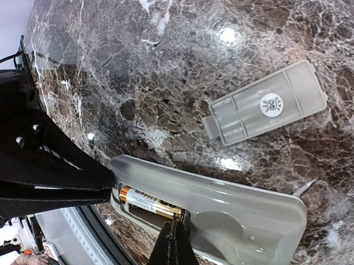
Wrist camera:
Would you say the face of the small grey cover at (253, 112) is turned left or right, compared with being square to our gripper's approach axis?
Left.

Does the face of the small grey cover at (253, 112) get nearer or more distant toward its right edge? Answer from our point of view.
Nearer.

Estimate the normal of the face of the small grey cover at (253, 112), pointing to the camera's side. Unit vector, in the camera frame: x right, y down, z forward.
x=-0.55, y=0.13, z=-0.83

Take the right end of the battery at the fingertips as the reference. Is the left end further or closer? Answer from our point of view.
Further.

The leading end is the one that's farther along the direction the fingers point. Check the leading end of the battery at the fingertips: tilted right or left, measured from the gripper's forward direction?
Left.

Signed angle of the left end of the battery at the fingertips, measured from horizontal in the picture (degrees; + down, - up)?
-21

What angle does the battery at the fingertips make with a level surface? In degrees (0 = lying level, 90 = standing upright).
7°.

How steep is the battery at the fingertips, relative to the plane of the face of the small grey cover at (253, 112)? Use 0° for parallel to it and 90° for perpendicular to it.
6°.

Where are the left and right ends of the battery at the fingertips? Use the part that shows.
(119, 191) and (185, 216)

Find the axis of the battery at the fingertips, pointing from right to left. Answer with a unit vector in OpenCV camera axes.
x=-0.89, y=-0.14, z=0.44

